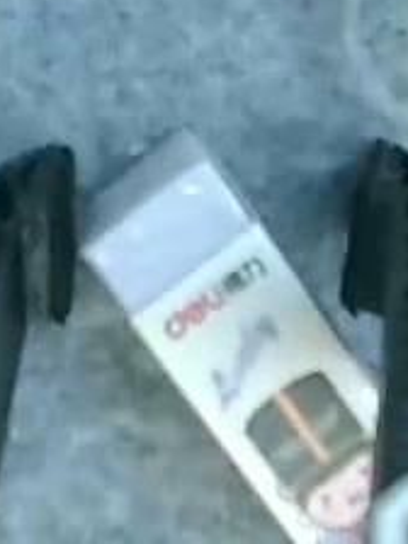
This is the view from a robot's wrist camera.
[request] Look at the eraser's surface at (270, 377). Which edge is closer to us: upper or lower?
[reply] upper
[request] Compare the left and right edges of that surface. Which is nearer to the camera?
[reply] left
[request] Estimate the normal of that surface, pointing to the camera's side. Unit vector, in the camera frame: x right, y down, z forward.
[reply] (0.13, 0.33, -0.94)
